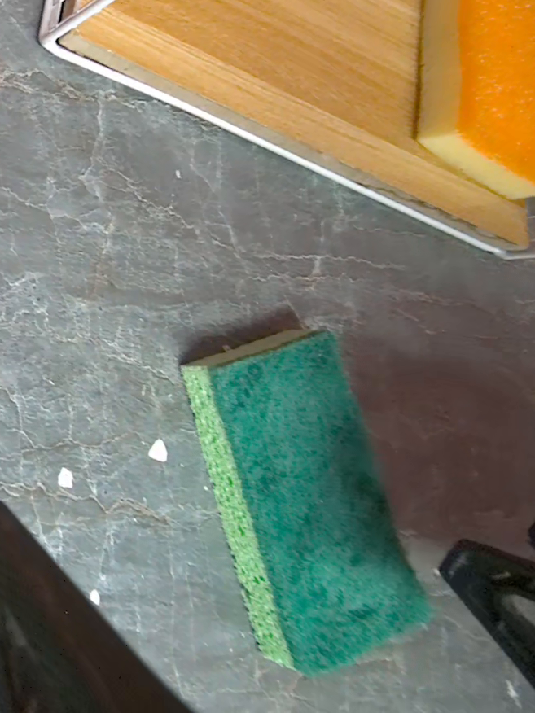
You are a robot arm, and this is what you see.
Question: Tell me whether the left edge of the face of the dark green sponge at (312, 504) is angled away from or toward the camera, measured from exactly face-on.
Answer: toward

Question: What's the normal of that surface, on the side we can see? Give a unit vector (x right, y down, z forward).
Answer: x=0.80, y=0.00, z=-0.60

